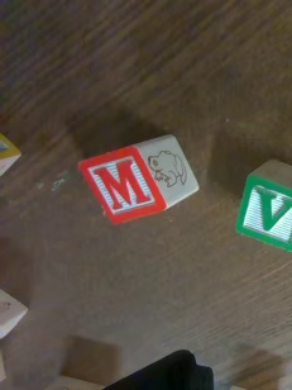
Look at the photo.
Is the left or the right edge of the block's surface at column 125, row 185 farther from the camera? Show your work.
Normal (right, down, forward): x=-0.52, y=0.30, z=-0.80
Result: left

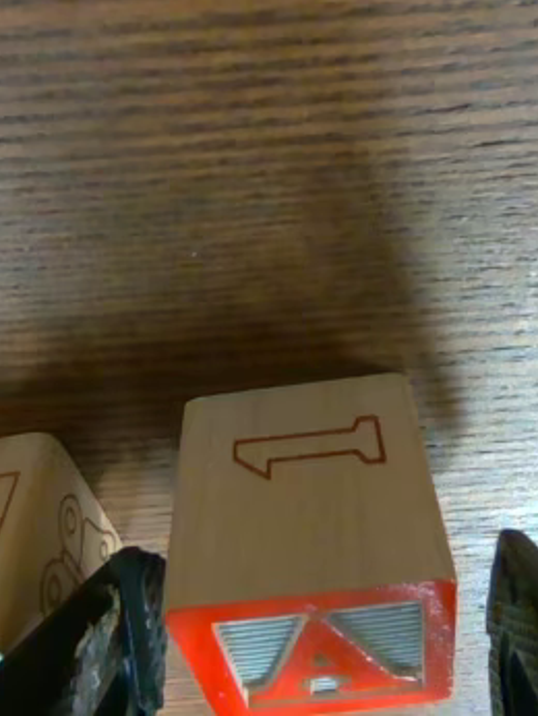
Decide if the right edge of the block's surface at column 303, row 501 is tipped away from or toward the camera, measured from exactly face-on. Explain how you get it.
Normal (right, down, forward): x=-0.16, y=-0.70, z=-0.70
Result: toward

